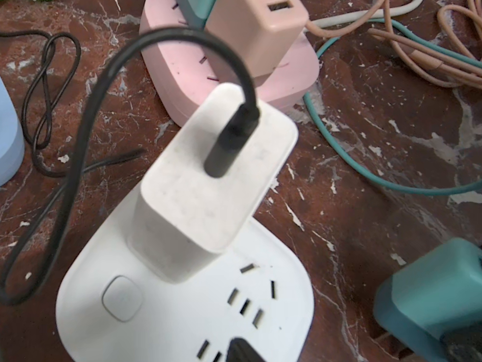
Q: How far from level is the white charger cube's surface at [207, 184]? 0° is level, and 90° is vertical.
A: 4°
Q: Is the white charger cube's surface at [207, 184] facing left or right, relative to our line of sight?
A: right
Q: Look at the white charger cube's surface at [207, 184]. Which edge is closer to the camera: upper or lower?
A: the lower edge
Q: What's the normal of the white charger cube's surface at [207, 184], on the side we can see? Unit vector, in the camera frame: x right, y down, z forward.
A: [0.35, -0.39, -0.85]
